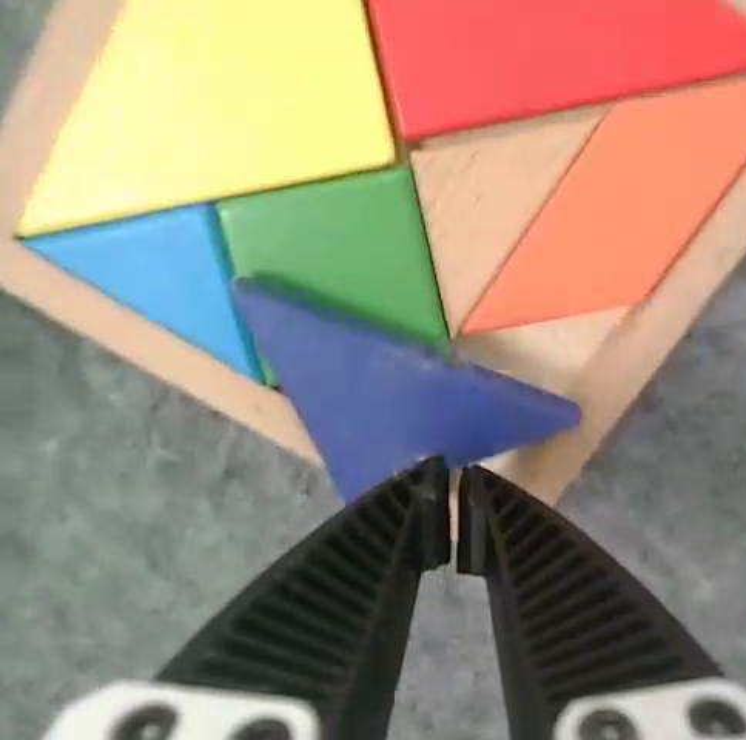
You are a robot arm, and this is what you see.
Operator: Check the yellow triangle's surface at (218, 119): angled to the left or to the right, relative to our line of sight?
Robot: To the left
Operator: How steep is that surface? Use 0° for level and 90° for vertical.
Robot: 2°
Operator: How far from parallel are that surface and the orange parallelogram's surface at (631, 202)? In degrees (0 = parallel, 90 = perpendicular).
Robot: 3°
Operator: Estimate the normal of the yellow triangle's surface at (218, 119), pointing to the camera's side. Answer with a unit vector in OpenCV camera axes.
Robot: x=-0.14, y=0.31, z=-0.94
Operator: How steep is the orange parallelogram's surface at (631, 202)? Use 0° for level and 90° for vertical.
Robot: 2°
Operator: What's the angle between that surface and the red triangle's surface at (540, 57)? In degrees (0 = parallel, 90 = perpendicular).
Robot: 3°
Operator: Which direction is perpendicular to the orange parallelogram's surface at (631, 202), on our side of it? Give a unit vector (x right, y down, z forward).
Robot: x=-0.09, y=0.33, z=-0.94
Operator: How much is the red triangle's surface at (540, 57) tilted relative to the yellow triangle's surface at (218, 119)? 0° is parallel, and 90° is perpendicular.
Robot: 3°
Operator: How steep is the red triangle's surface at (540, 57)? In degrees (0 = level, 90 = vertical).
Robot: 1°
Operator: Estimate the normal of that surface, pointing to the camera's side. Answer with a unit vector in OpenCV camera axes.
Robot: x=-0.11, y=0.27, z=-0.96
